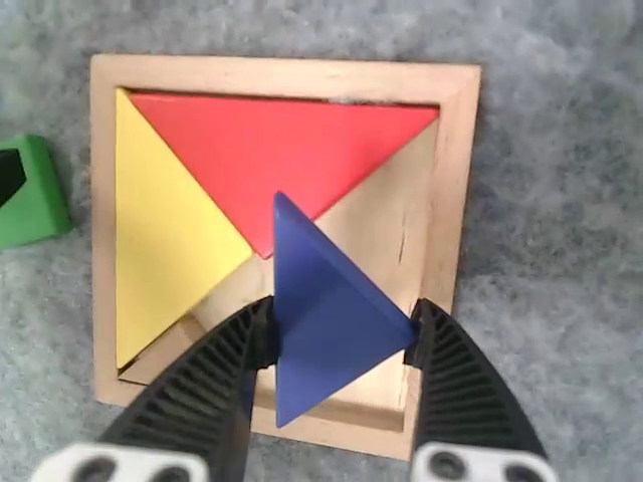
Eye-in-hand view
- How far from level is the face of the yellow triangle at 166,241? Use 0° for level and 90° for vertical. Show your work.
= Normal (right, down, forward): [-0.26, 0.17, -0.95]
Up: [-0.23, 0.18, -0.96]
Result: 2°
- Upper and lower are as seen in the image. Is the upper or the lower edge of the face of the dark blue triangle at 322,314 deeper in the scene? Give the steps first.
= Normal (right, down, forward): [-0.20, 0.45, -0.87]
Result: the lower edge
